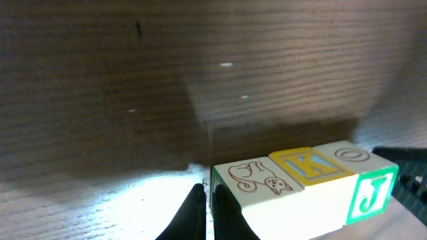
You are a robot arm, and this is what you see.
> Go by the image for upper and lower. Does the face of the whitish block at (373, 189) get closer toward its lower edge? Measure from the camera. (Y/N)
N
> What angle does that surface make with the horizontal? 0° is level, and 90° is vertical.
3 degrees
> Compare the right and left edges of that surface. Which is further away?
right
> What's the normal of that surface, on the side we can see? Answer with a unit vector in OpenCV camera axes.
(0.31, 0.27, -0.91)
